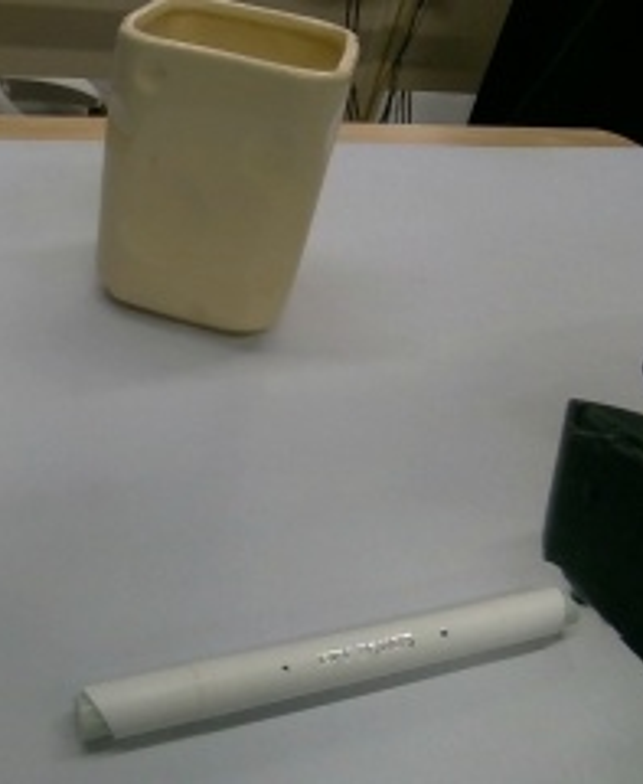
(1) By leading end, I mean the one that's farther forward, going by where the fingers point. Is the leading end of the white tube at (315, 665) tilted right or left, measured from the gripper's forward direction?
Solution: Right.
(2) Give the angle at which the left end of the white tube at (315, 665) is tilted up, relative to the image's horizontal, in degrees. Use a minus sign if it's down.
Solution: -13
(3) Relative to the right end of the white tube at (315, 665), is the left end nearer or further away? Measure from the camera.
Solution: Nearer.
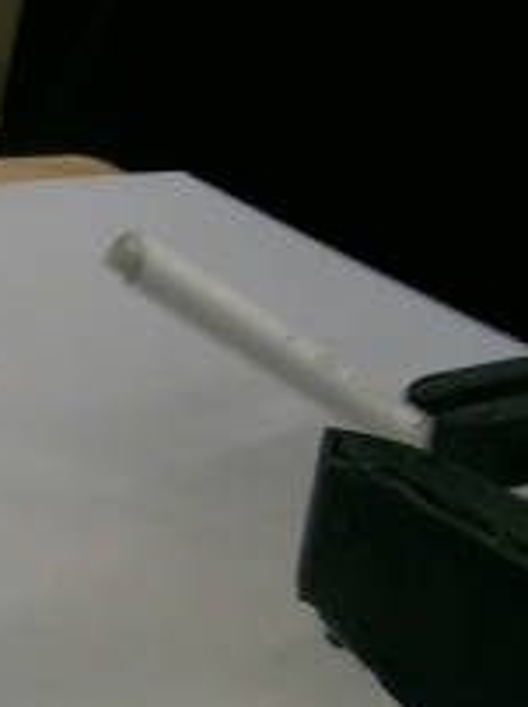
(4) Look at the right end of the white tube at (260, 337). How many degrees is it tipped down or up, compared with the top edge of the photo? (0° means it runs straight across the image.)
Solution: 32° down.
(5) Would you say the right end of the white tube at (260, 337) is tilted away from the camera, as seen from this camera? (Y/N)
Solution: Y
